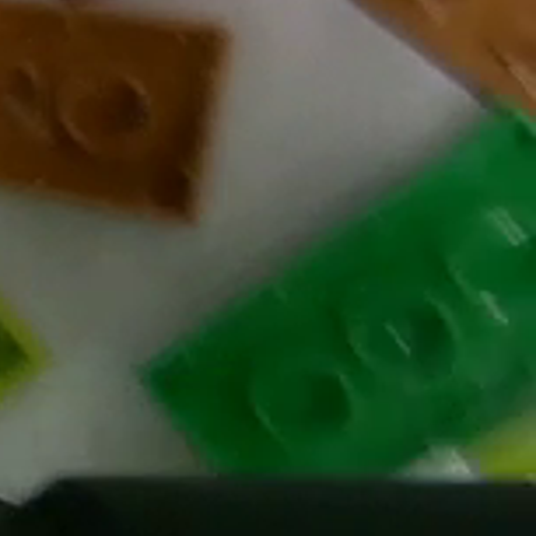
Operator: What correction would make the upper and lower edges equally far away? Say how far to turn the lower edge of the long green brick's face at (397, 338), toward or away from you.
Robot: Turn it 3° away from me
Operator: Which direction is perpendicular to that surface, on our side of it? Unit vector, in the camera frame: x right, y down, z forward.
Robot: (-0.02, -0.10, -1.00)
